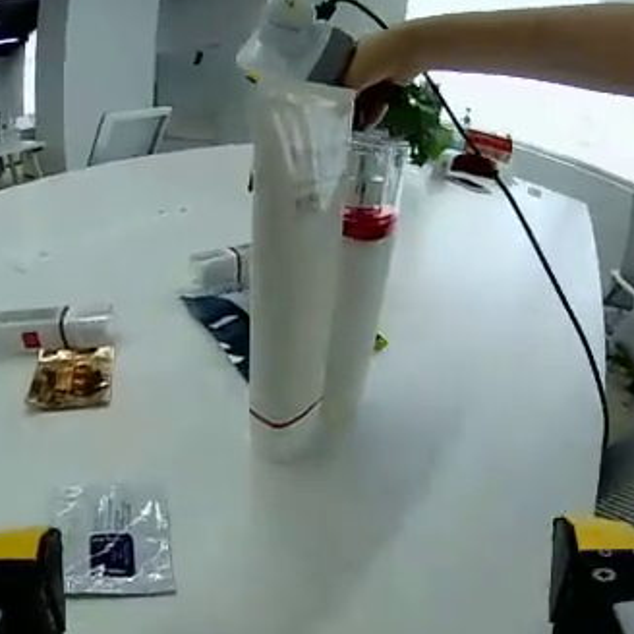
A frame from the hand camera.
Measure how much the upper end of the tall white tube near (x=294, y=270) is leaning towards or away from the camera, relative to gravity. Away from the camera by 2 degrees
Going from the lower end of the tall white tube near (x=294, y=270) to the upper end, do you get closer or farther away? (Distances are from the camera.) Closer
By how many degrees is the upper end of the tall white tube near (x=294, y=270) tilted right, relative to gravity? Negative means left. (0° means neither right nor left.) -2
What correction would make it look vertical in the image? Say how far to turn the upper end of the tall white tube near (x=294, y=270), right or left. Turn it left by 3 degrees
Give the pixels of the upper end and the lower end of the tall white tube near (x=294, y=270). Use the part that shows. (x=305, y=81) and (x=285, y=461)
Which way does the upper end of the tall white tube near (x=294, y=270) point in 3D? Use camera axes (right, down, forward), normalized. [0.07, -0.87, -0.48]
